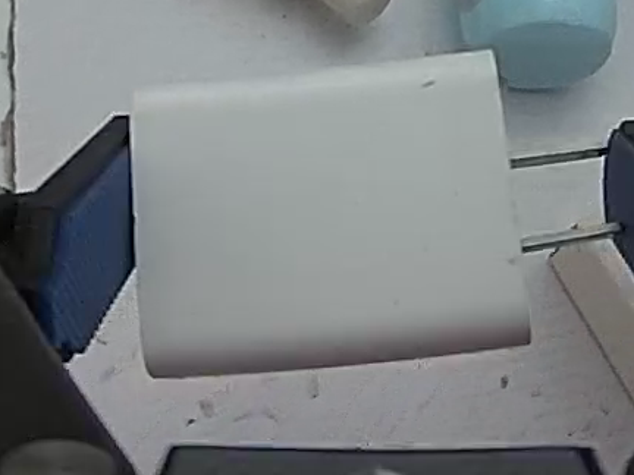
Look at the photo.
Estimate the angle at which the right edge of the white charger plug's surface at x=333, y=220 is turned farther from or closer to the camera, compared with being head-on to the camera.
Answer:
4 degrees closer
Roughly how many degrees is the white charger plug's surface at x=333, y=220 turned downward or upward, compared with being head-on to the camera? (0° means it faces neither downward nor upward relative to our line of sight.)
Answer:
8 degrees up
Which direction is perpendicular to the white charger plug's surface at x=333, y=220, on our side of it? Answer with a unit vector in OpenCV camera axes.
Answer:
[-0.09, -0.12, -0.99]
